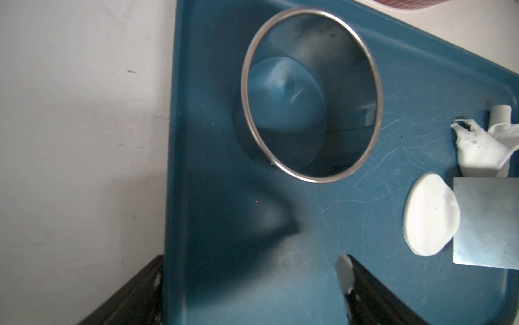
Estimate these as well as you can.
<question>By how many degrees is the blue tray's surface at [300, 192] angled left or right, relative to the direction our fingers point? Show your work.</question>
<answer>Normal (right, down, forward): [0.35, 0.04, -0.93]
Fingers: [-0.02, -0.47, 0.88]
Result: right by 22 degrees</answer>
